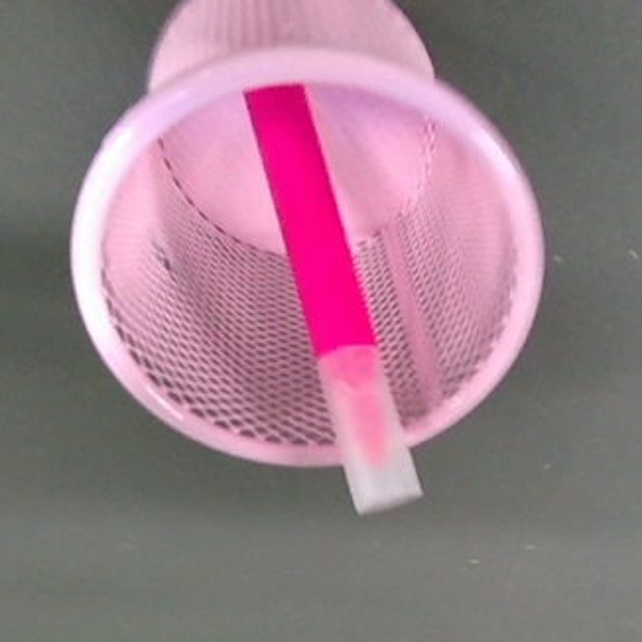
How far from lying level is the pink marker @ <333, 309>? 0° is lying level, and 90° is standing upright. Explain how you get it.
Ends: upper <271, 85>; lower <389, 507>
Axis, lower to upper (right, down, forward): x=-0.23, y=-0.86, z=0.45
Up: x=0.05, y=0.53, z=-0.85
Result: 58°

